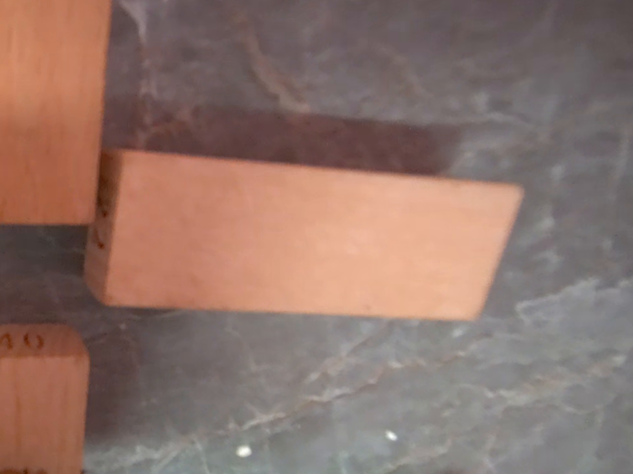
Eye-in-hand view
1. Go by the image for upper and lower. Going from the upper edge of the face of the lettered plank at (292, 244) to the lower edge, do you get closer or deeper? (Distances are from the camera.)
deeper
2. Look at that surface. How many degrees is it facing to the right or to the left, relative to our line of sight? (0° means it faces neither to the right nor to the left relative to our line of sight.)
39° to the right
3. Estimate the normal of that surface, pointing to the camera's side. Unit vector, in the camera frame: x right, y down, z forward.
(0.64, 0.23, -0.73)
